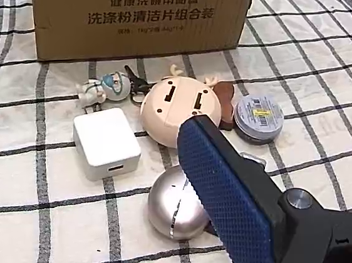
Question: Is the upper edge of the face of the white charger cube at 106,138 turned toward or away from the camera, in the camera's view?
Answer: away

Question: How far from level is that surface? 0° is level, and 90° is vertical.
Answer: 1 deg

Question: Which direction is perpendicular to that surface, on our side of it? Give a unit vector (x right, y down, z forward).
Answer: (0.20, -0.62, -0.76)

